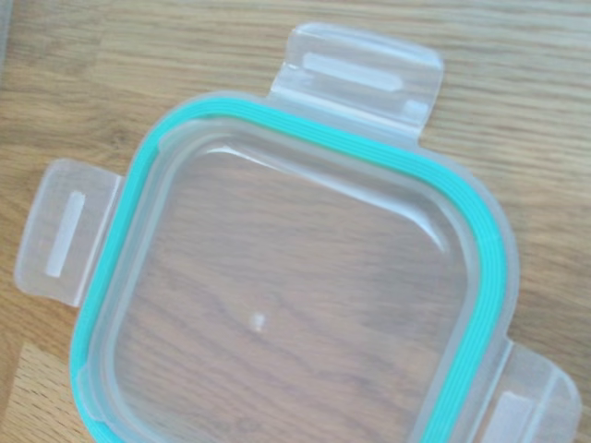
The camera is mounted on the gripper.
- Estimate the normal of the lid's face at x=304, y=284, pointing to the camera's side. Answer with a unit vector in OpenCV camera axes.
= x=-0.39, y=-0.04, z=-0.92
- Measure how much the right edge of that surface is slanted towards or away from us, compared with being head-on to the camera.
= 22° towards
